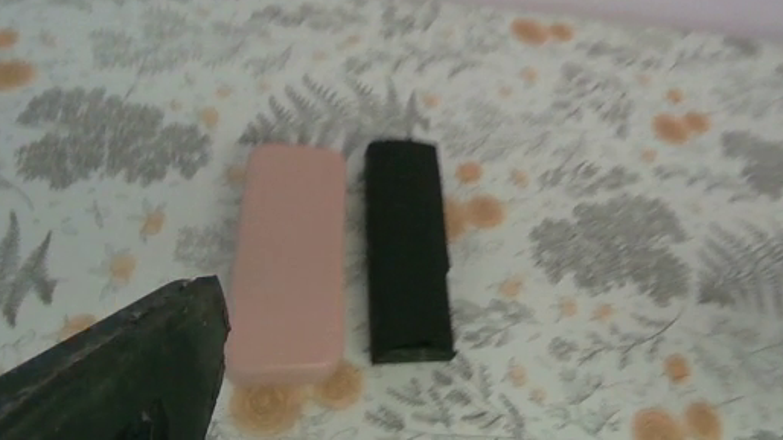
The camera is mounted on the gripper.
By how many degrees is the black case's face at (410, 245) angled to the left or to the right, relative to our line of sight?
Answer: 11 degrees right
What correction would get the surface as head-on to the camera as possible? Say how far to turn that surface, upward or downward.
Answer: turn it 30 degrees down
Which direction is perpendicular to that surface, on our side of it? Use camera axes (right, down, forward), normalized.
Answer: (0.15, -0.52, -0.84)
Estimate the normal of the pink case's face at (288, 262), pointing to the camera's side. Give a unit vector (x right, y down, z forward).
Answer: (0.18, -0.52, -0.83)
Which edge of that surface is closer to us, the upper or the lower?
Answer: lower
